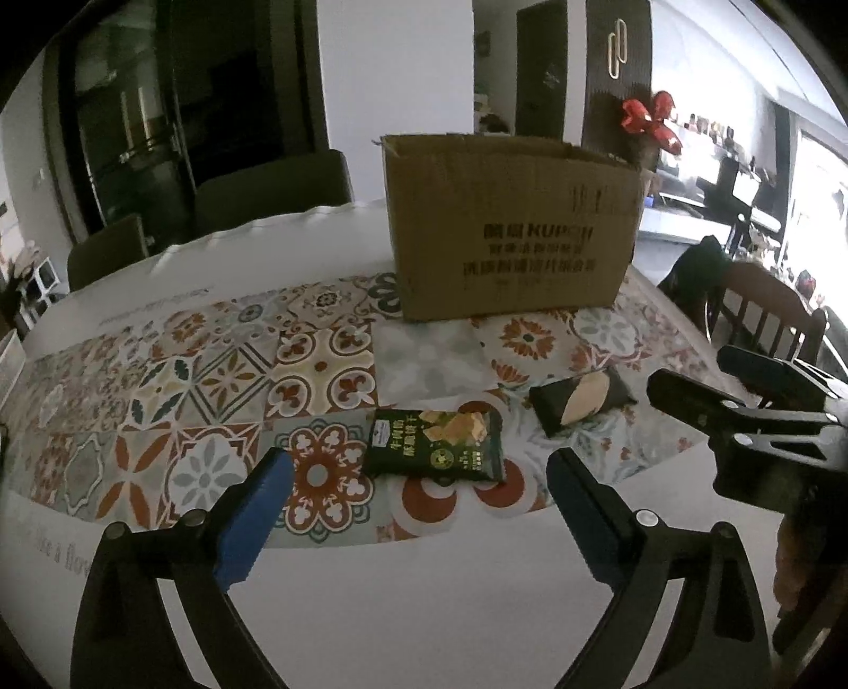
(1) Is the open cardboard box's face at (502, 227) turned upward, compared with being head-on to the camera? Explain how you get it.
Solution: Normal (right, down, forward): x=0.14, y=0.69, z=-0.71
Result: No
